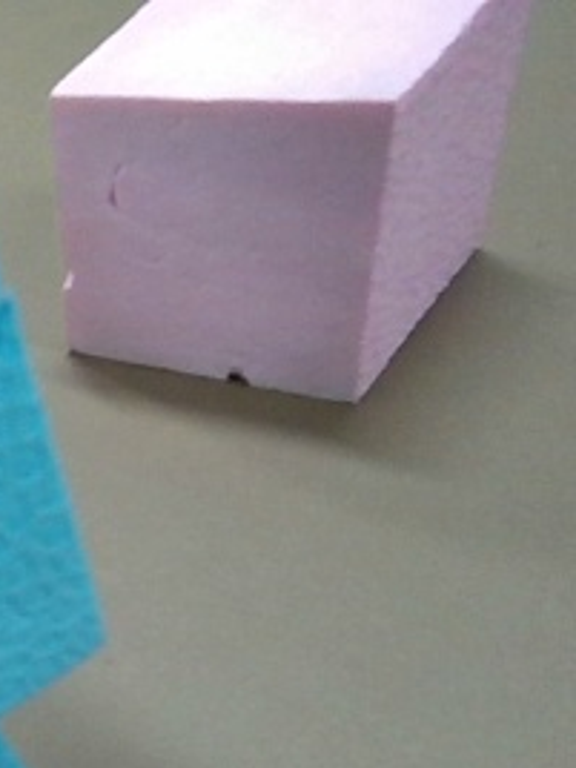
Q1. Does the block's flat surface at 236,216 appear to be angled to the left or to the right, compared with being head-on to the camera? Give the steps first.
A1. Normal (right, down, forward): (-0.37, 0.50, -0.78)
Result: Left

